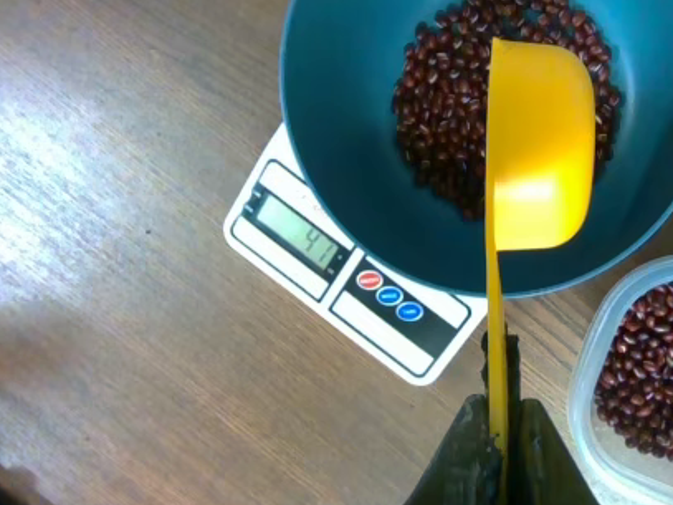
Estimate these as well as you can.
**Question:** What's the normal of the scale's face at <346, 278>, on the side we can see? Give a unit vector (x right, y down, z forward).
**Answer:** (-0.46, 0.24, -0.86)

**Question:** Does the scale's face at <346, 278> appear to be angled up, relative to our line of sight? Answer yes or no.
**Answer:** no

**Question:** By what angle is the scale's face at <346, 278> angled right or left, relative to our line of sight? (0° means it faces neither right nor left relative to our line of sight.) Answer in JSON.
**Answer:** {"direction": "left", "degrees": 28}

